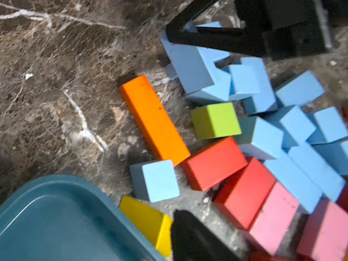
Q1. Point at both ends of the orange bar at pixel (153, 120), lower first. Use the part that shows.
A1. (177, 165) and (131, 79)

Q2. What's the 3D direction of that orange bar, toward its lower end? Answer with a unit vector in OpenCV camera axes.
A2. x=0.47, y=0.88, z=0.11

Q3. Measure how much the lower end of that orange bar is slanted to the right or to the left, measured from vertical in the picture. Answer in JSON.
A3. {"direction": "right", "degrees": 29}

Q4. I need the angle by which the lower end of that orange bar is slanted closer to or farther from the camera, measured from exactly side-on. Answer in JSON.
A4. {"direction": "farther", "degrees": 3}

